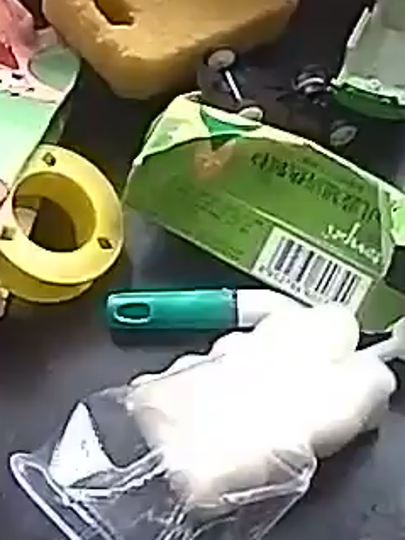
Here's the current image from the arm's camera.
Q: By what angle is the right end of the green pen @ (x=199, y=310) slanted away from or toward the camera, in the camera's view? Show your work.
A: Ends: right (x=292, y=305); left (x=105, y=315)
Axis, left to right (right, down, forward): (1.00, -0.05, -0.06)
Result: 4° toward
